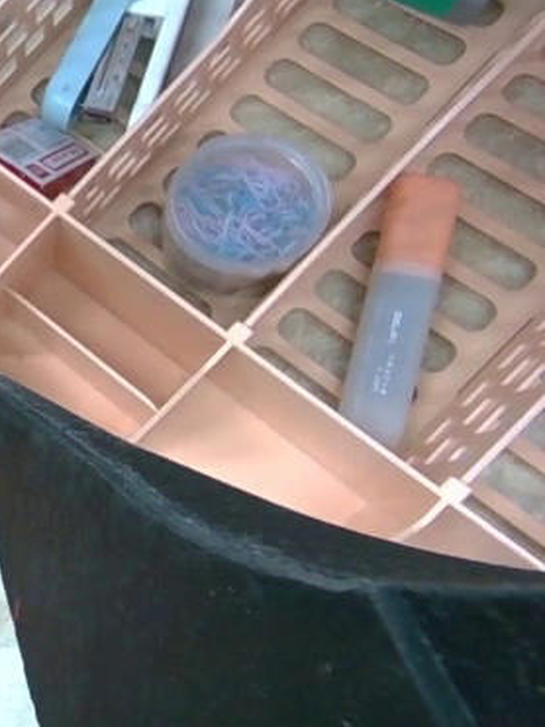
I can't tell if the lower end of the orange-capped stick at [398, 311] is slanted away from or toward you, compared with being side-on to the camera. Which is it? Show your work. Ends: lower [366, 442]; upper [432, 175]
Axis, upper to lower (right, down, forward): [-0.23, 0.96, -0.18]
Result: Toward me.
